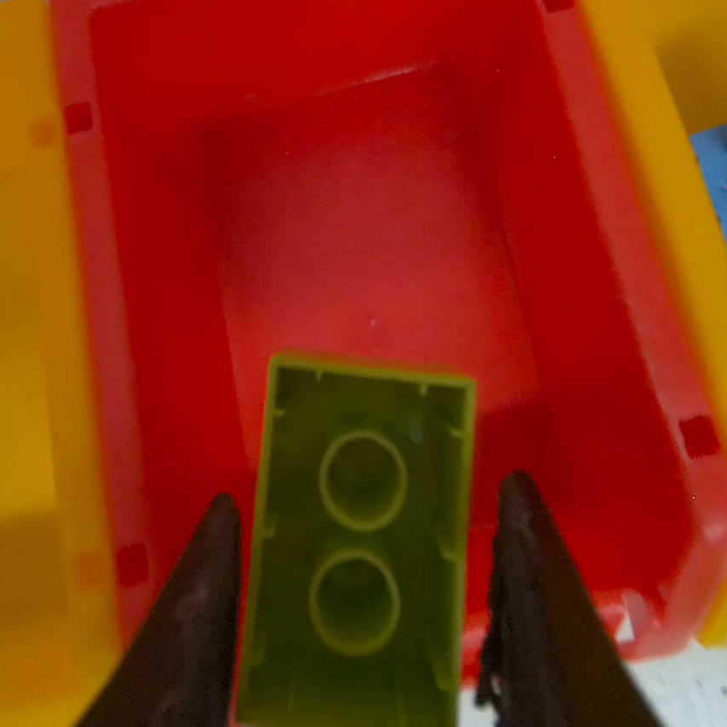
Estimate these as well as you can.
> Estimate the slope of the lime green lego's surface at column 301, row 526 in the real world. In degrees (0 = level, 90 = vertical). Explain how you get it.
Normal (right, down, forward): (0.01, -0.01, -1.00)
Up: (-0.03, 0.01, -1.00)
Result: 3 deg.
